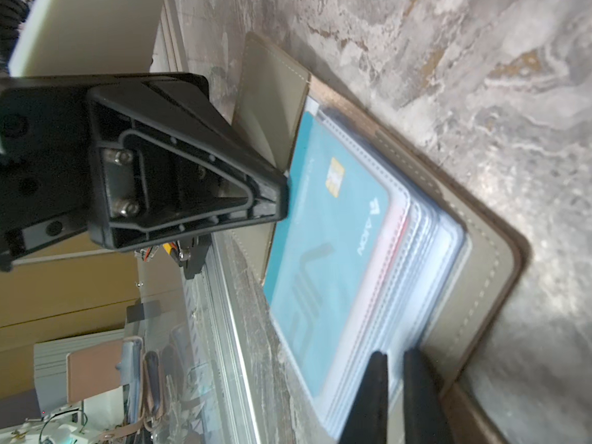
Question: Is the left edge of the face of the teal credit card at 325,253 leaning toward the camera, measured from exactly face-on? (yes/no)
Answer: no

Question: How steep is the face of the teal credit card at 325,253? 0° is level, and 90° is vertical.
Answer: 2 degrees

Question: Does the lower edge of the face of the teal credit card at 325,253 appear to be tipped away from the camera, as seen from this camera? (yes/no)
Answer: yes

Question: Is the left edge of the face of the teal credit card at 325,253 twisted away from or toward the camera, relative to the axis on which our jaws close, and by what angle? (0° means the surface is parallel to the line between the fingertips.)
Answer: away by 47 degrees

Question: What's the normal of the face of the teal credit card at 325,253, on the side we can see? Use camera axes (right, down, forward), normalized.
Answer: [-0.89, 0.09, -0.45]

